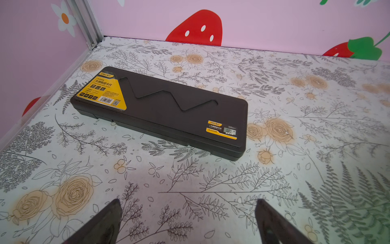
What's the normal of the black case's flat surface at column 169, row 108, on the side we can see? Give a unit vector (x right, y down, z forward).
(0.06, -0.61, -0.79)
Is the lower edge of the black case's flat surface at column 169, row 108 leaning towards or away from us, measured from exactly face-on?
towards
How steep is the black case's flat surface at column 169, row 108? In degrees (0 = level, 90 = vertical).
0°
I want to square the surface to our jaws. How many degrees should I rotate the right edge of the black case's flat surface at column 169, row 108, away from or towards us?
turn it towards us by 1°
